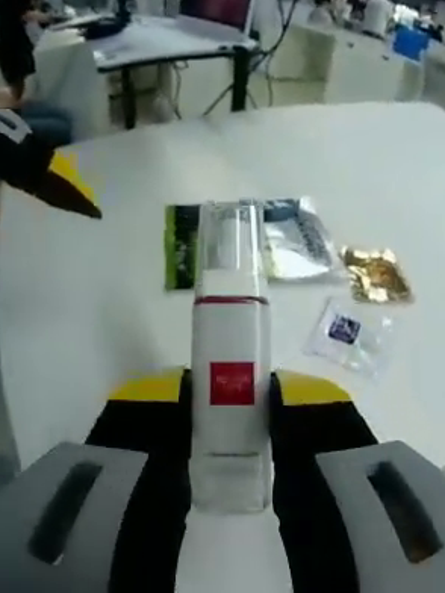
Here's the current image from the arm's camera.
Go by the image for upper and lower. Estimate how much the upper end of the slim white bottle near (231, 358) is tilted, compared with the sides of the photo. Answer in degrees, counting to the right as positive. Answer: -1
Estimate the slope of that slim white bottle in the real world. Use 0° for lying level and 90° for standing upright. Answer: 22 deg
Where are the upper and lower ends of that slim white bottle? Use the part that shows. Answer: (229, 200) and (233, 513)
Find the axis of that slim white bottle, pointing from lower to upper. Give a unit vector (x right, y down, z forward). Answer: (0.00, -0.97, 0.26)
